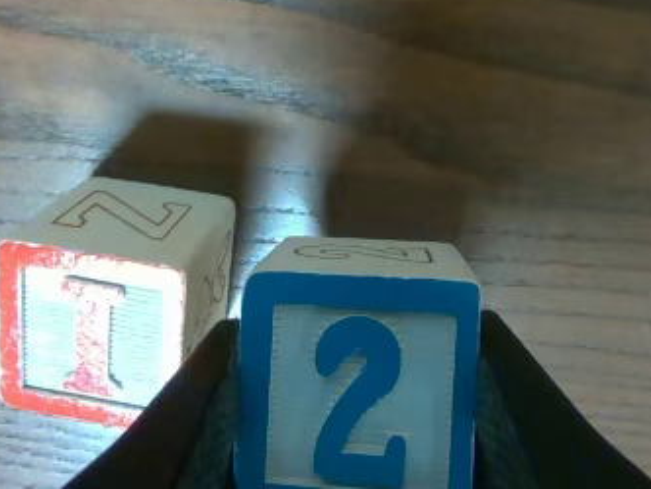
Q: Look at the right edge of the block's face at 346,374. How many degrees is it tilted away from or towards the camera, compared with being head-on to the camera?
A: Towards the camera by 4 deg
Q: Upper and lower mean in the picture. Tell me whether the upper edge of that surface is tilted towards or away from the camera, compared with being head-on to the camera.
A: Towards the camera
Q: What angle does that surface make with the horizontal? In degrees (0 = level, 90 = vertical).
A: 18 deg
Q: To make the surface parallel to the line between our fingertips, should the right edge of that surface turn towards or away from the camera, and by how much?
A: Turn it away from the camera by 3 deg
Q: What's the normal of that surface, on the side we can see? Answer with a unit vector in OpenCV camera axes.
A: x=-0.10, y=0.10, z=-0.99
